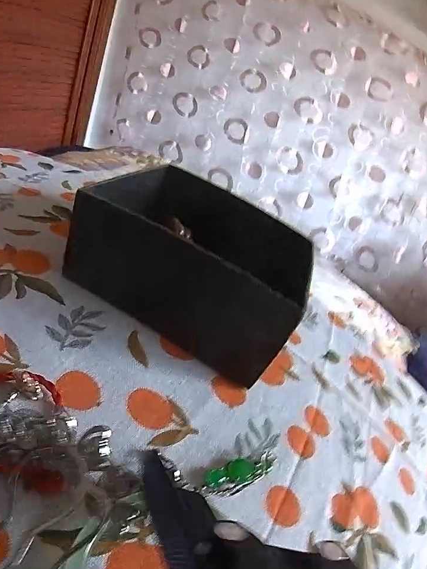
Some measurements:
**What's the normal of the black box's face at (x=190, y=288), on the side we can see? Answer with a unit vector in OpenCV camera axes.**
[-0.31, 0.38, -0.87]

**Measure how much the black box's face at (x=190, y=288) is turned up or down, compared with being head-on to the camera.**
down by 25 degrees

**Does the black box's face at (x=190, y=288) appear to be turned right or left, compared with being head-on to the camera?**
left

